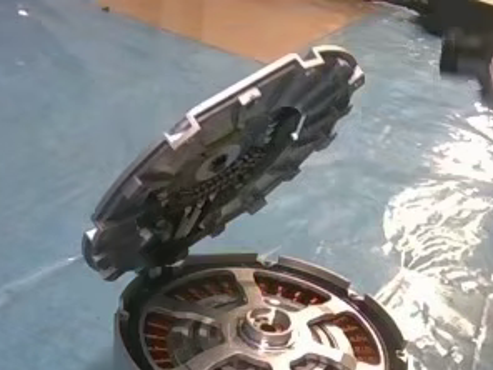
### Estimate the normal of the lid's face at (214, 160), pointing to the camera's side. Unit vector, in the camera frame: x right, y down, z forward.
[0.60, 0.66, -0.45]

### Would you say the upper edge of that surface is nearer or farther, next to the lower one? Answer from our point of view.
nearer

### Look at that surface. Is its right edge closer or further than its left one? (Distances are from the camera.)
further

